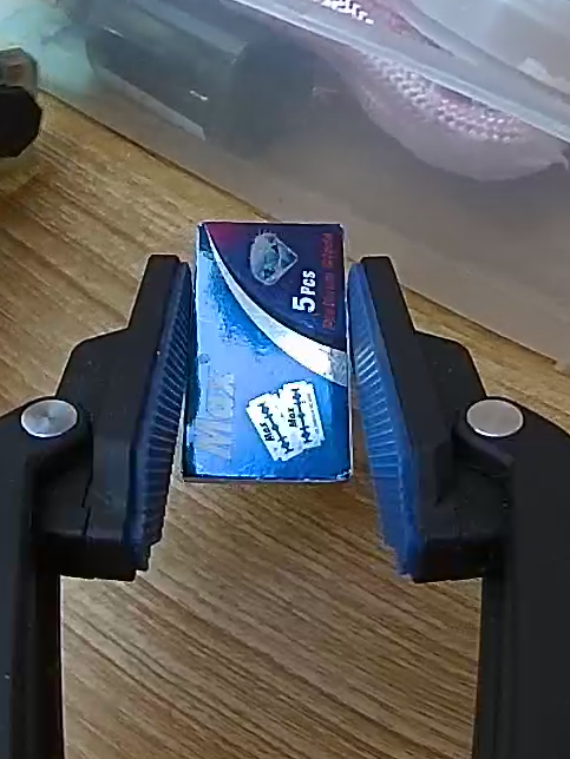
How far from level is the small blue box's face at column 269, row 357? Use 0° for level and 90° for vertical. 10°.
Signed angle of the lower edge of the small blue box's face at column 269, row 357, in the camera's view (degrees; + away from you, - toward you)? -16
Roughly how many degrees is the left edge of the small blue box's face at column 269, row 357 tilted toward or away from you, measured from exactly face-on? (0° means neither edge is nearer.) 0°.
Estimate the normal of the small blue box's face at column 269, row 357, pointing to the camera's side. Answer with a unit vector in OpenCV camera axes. [0.02, -0.25, -0.97]
